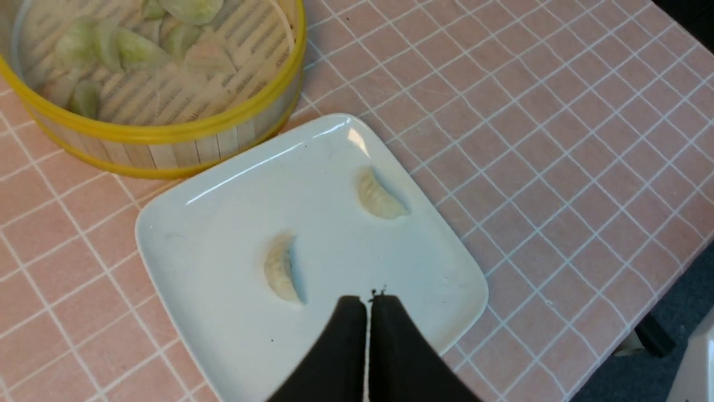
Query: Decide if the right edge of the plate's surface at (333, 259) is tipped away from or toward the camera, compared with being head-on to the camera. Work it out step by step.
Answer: Normal (right, down, forward): (0.19, -0.43, -0.88)
Result: away
